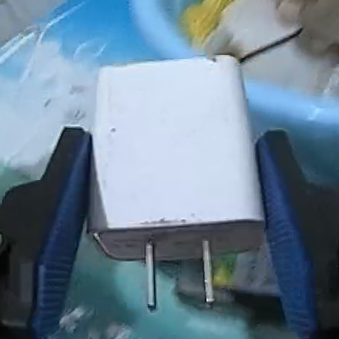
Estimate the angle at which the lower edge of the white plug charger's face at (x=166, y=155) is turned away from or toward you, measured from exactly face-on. 31° toward me
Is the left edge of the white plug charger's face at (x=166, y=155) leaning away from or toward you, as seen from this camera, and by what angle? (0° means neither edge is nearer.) 4° away from me
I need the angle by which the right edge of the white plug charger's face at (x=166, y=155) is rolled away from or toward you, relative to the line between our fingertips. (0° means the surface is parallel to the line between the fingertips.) 3° toward me
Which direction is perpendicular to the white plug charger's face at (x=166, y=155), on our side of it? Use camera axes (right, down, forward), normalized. x=-0.05, y=-0.49, z=-0.87
